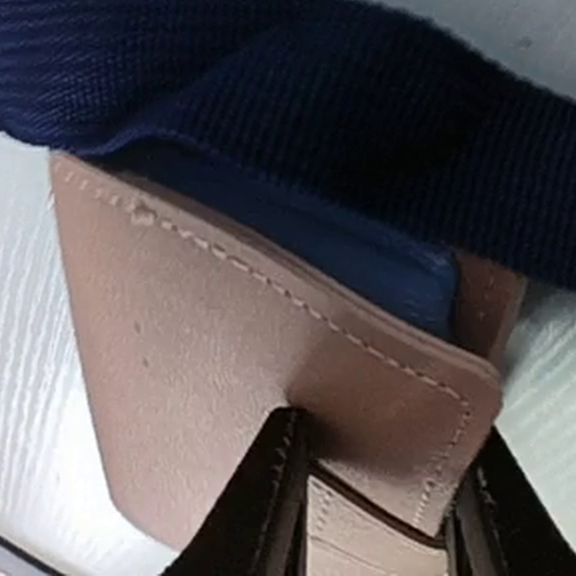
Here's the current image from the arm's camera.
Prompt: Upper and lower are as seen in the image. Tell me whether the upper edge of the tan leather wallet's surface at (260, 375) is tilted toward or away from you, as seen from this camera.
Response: toward

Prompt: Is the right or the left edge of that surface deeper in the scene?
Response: left

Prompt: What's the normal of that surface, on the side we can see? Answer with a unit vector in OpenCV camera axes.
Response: (-0.54, 0.52, -0.66)

